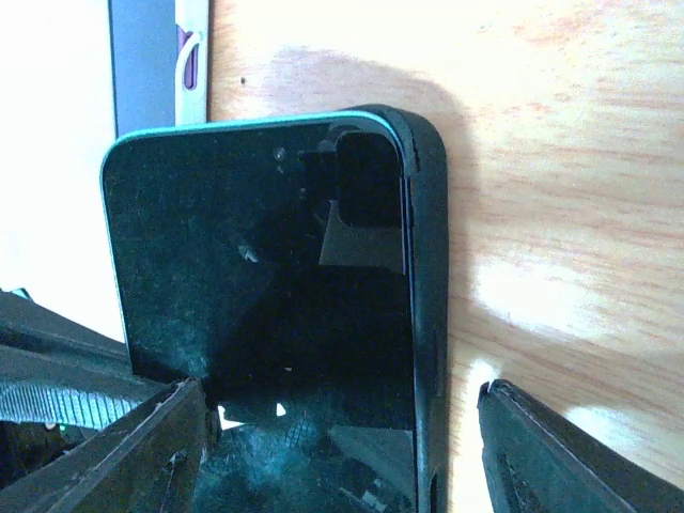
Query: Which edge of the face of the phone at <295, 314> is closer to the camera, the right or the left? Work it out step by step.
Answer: Normal (right, down, forward): (-0.21, 0.24, -0.95)
Result: the right edge
